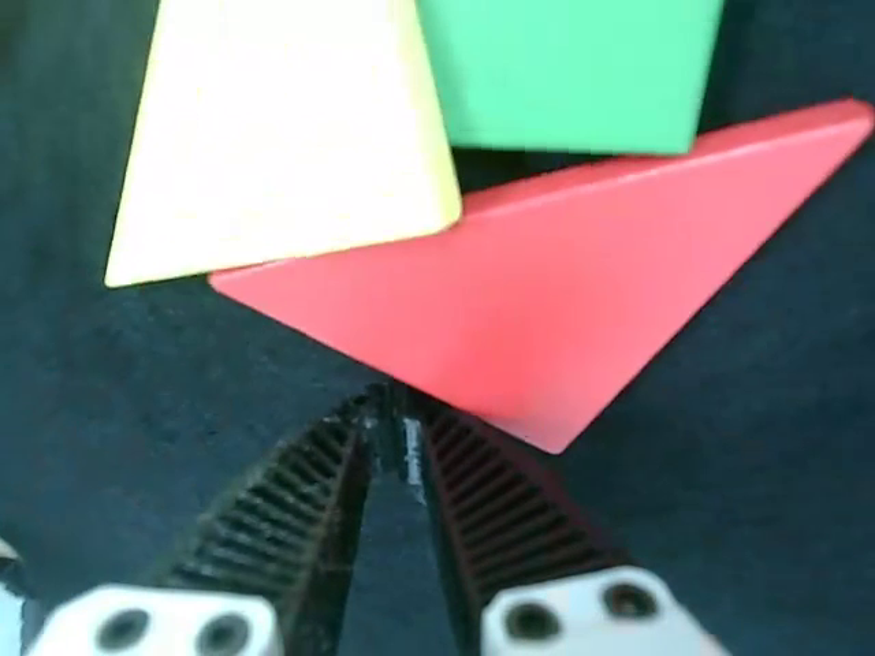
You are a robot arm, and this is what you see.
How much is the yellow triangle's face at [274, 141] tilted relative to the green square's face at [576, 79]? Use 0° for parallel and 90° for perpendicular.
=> 6°.
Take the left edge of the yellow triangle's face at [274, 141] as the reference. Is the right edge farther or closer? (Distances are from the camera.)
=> Closer.
